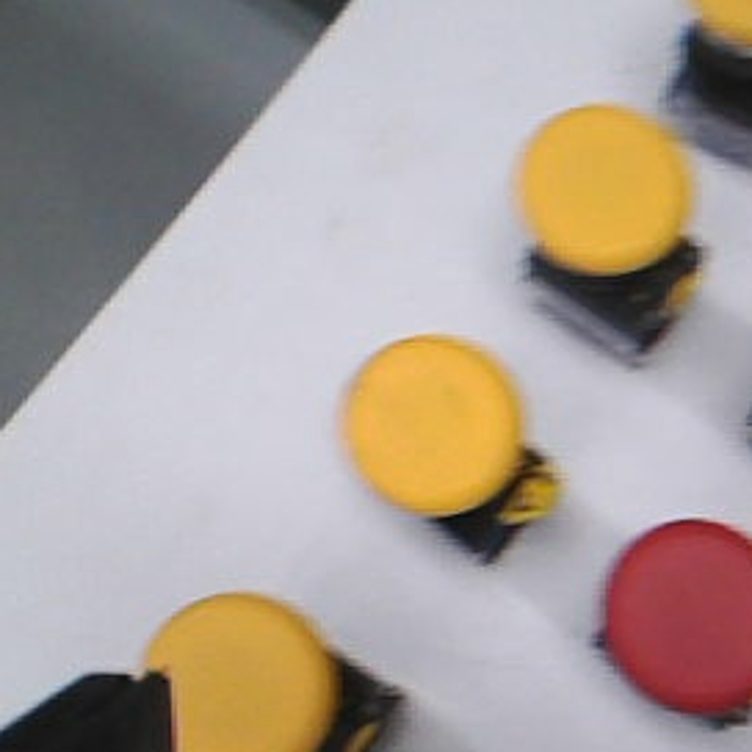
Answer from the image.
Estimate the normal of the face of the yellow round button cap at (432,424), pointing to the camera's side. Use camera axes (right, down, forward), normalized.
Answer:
[-0.18, -0.26, -0.95]
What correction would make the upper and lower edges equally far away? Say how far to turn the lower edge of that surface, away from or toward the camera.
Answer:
Turn it 13° away from the camera.
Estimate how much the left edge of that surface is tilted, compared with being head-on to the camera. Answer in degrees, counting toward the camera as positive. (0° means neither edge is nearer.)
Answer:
-8
